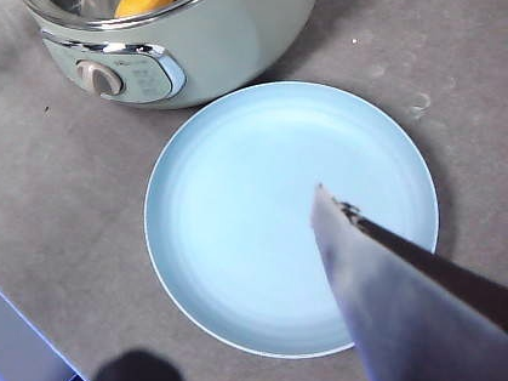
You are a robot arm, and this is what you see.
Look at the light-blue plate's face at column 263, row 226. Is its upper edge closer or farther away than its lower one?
Farther away
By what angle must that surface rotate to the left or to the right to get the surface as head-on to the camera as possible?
Turn it 10 deg to the right
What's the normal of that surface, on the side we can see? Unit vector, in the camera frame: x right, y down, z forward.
[-0.18, -0.35, -0.92]
